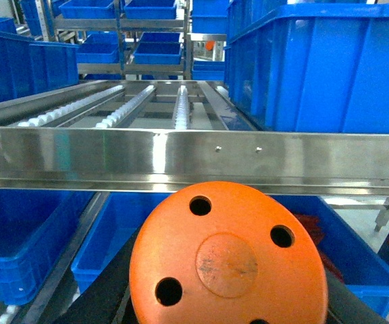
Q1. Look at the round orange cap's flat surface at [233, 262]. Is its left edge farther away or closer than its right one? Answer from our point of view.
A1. Closer

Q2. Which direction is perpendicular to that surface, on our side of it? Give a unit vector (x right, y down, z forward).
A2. x=0.09, y=-0.33, z=-0.94

